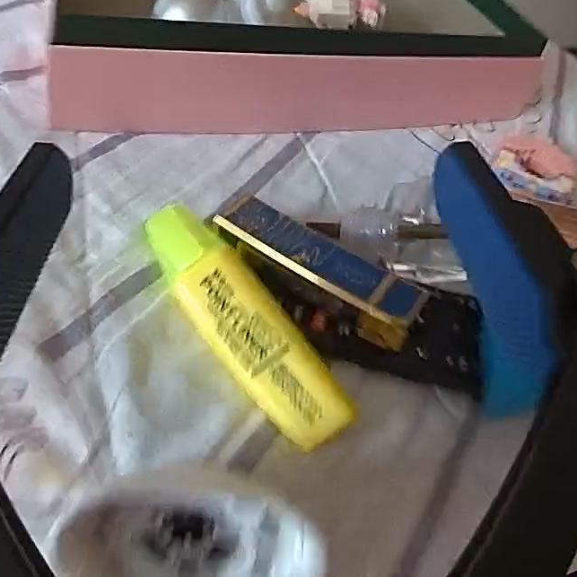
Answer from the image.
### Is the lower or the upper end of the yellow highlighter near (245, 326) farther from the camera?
The upper end.

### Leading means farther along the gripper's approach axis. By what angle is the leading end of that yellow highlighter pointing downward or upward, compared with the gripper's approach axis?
Upward by 19°.

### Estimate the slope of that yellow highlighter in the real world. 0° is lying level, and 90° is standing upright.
2°.

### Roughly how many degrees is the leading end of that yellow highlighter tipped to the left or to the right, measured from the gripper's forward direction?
To the left by 34°.

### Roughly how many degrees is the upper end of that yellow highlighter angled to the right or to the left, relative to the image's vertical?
To the left by 37°.

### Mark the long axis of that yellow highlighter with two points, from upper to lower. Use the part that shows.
(161, 208) and (335, 436)

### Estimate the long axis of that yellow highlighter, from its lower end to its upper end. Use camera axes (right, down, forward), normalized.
(-0.59, -0.74, 0.31)

